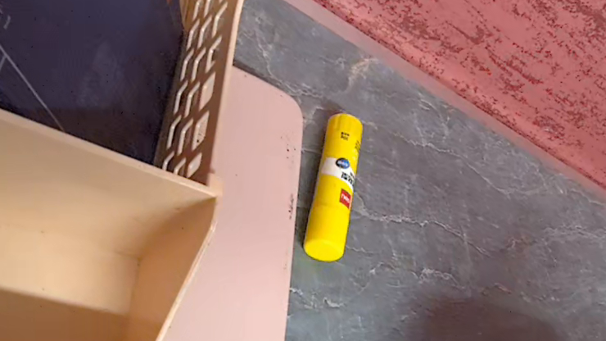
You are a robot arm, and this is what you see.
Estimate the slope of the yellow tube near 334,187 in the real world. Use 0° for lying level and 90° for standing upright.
1°
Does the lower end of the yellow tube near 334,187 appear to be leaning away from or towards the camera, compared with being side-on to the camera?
towards the camera
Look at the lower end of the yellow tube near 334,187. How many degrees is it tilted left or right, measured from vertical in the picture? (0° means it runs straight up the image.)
left by 11°
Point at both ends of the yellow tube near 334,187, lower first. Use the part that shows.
320,260 and 348,114
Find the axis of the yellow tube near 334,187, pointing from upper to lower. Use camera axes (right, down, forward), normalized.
x=-0.20, y=0.81, z=-0.55
